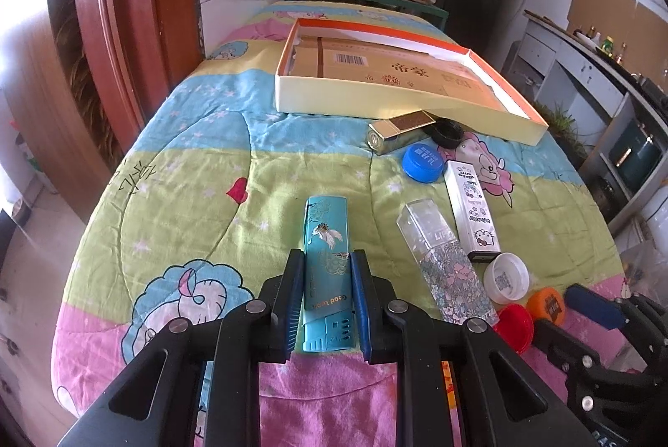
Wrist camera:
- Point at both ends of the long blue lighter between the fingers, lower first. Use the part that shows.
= (330,351) and (323,195)
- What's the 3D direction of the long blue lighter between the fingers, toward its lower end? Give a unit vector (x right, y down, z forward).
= [0.05, 0.89, -0.44]
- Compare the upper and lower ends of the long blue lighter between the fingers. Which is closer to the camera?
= The lower end
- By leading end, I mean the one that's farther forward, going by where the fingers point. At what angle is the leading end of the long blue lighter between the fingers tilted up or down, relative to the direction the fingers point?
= 41° up
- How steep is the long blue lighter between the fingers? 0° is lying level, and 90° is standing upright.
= 6°
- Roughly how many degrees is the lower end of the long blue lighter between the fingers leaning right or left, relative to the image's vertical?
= 3° right
